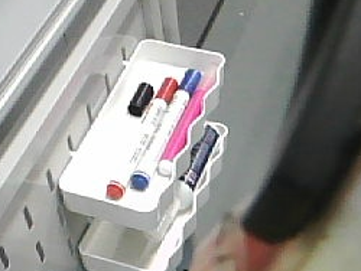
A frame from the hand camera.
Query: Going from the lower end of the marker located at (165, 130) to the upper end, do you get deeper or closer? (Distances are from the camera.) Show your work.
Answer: Ends: upper (195, 69); lower (135, 188)
Axis, lower to upper (right, down, forward): (0.34, -0.68, 0.65)
Result: deeper
